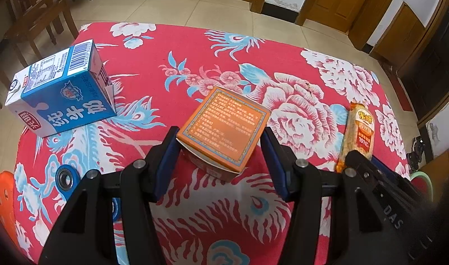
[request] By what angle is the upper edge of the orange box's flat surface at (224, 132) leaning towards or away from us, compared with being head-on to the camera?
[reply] 22 degrees away.
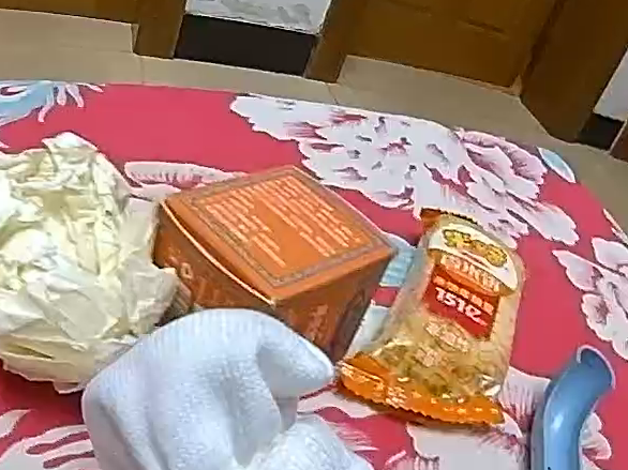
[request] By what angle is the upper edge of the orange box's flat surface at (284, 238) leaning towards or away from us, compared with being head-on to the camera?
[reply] 52 degrees away.
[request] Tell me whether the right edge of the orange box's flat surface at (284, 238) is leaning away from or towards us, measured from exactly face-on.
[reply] Away.
